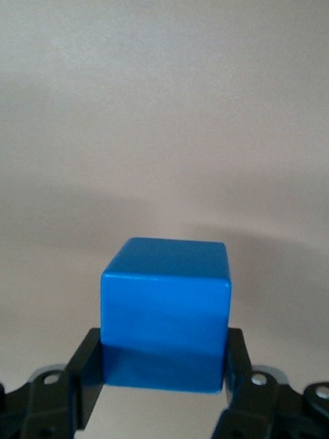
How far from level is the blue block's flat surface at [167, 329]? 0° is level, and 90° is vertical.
7°
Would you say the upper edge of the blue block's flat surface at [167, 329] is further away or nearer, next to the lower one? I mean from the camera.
nearer
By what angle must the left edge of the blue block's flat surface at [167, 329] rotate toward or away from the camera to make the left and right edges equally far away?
turn it 7° toward the camera
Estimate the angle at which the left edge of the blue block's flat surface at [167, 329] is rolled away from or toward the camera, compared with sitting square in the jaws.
3° away from the camera
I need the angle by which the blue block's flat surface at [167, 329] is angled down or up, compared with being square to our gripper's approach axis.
3° down
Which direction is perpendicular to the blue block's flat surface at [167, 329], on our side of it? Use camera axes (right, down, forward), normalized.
x=-0.12, y=0.17, z=-0.98
